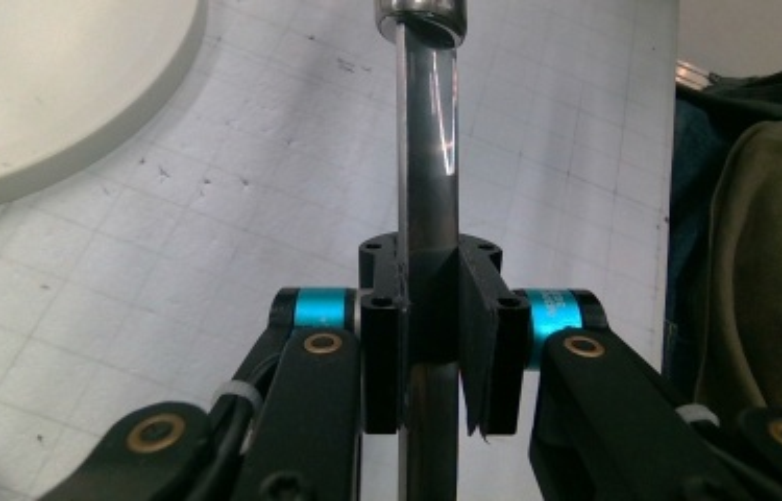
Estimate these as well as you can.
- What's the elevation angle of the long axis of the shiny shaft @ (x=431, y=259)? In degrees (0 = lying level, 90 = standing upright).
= 19°
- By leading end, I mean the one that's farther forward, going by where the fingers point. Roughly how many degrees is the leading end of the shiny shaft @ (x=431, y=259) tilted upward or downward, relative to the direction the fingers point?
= up by 71°
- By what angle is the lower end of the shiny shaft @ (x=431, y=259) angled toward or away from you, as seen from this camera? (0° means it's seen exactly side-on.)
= toward by 1°
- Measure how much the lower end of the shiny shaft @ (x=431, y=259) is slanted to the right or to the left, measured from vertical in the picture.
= right by 1°
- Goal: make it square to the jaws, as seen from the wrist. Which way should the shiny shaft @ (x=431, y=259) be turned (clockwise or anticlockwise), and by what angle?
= turn it clockwise by 1°
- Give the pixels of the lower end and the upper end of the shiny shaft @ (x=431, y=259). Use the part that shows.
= (x=435, y=500) and (x=427, y=22)
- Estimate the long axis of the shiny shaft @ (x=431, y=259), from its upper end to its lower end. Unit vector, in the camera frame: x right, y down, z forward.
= [0.02, 1.00, -0.03]
